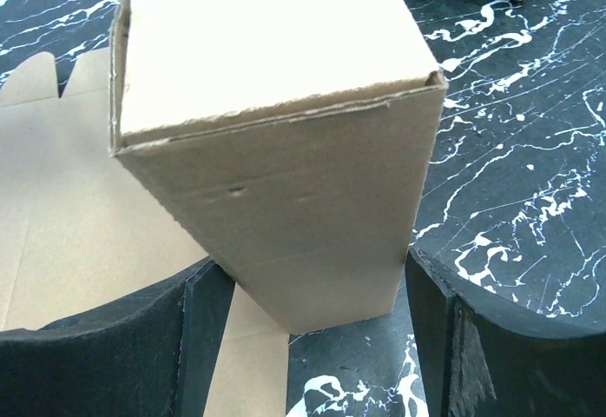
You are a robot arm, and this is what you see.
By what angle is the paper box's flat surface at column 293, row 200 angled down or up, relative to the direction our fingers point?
11° down
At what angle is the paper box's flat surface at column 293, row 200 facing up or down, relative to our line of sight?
58° down
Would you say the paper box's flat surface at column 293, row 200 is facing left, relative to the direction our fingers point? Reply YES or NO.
NO
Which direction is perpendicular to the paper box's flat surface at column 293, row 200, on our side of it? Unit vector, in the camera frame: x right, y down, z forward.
[0.15, 0.85, -0.51]
